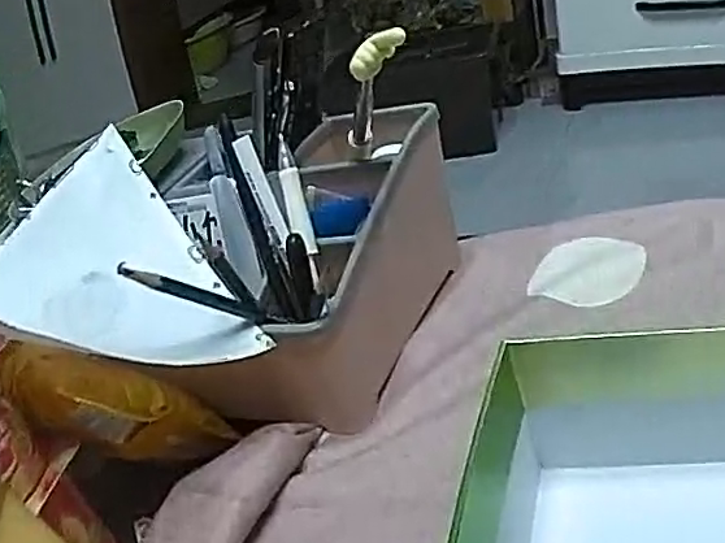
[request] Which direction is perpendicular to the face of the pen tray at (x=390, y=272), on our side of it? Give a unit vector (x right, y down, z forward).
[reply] x=0.87, y=0.02, z=-0.48
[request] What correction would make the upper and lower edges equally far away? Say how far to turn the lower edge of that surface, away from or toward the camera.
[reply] Turn it toward the camera by 3 degrees
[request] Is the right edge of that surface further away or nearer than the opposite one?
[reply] Further away
